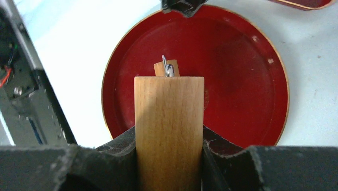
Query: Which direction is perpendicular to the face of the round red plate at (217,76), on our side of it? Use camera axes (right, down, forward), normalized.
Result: (-0.18, 0.04, -0.98)
